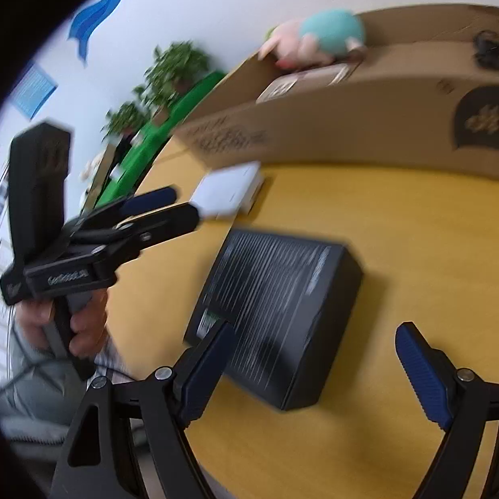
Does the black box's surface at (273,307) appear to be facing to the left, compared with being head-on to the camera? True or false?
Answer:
True
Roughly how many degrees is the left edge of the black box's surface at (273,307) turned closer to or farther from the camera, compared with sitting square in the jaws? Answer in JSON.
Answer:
{"direction": "farther", "degrees": 25}
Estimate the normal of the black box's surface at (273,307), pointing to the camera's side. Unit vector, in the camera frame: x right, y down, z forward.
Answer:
x=-0.62, y=-0.40, z=-0.68
